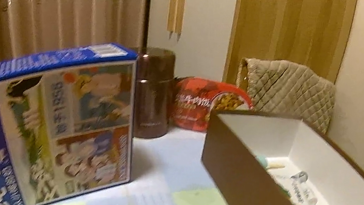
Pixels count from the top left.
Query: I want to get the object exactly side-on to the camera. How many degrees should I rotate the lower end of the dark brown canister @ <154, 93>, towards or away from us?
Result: Turn it 14° towards us
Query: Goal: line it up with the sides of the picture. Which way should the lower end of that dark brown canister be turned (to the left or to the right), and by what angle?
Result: Turn it 4° right
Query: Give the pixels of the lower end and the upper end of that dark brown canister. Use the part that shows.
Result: <151, 139> and <158, 47>
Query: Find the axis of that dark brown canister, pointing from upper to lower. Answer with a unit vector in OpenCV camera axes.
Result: x=-0.11, y=0.96, z=0.26
